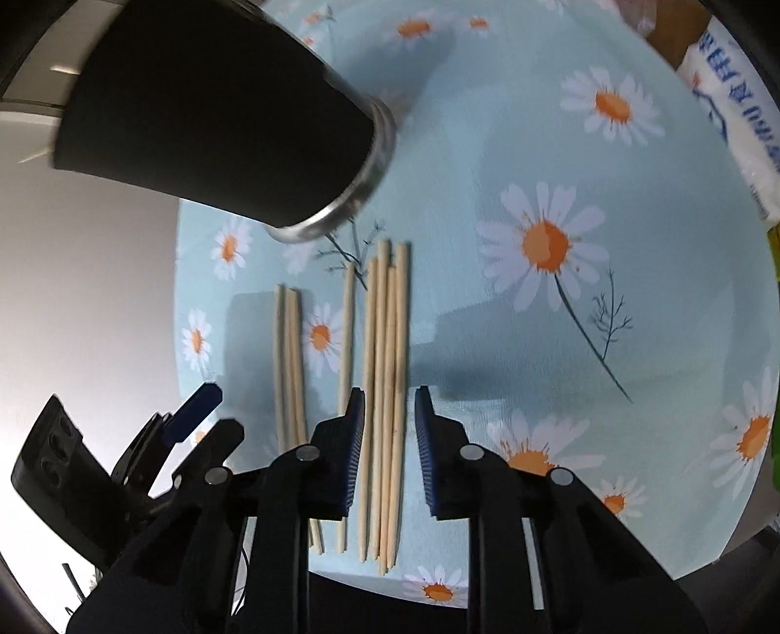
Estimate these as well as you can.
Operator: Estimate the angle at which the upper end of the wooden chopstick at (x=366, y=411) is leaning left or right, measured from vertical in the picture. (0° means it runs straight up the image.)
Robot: right by 2 deg
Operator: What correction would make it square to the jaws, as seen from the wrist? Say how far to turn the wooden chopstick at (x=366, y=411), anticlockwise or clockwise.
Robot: turn it anticlockwise by 3 deg
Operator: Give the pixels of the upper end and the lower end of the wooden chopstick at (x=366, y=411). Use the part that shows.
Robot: (x=374, y=258) and (x=362, y=562)
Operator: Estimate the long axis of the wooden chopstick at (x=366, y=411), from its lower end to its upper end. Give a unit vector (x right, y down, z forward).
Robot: x=0.05, y=-1.00, z=0.02
